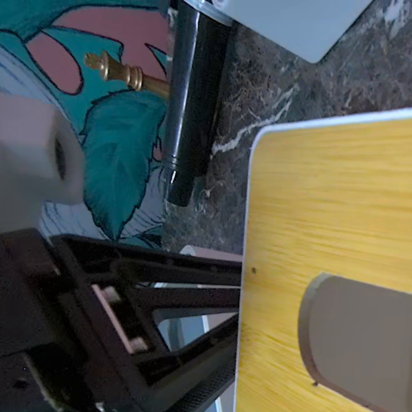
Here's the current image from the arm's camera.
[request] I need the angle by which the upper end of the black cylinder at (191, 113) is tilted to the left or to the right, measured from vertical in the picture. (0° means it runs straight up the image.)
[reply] 8 deg right.
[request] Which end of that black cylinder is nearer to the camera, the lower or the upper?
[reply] Upper.
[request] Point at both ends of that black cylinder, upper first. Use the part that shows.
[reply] (205, 11) and (177, 205)
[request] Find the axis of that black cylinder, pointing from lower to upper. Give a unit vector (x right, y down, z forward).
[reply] x=0.23, y=-0.87, z=-0.43
